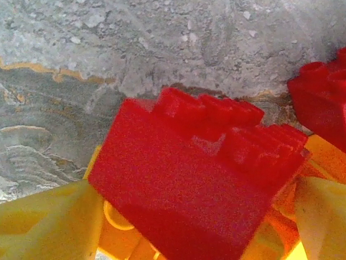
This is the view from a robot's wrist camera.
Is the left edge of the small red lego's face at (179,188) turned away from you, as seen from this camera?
yes
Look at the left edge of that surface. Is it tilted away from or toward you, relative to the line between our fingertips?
away
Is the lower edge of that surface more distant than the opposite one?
yes
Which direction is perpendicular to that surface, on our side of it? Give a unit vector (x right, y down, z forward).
(-0.39, 0.14, -0.91)
